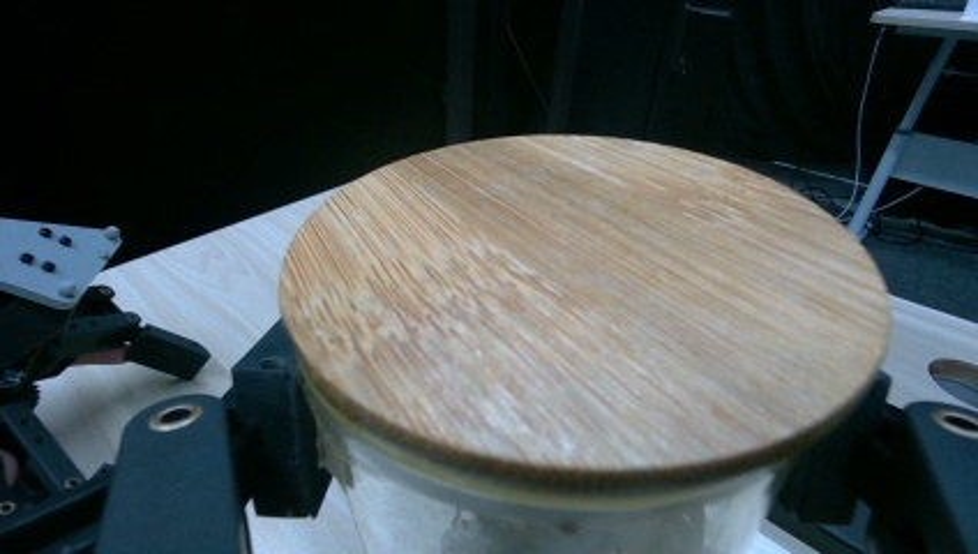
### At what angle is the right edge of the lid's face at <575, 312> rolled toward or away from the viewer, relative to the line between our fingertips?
1 degree toward the viewer

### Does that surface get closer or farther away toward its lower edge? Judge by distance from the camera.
closer

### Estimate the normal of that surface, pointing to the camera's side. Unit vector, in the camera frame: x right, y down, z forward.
[-0.02, -0.79, -0.62]

